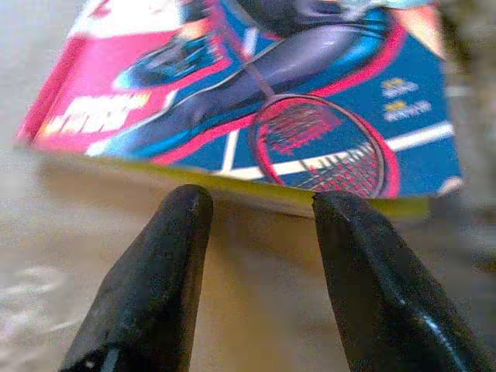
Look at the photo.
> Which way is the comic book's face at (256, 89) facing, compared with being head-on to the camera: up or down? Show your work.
Normal (right, down, forward): (-0.10, -0.37, -0.93)
Result: Up.
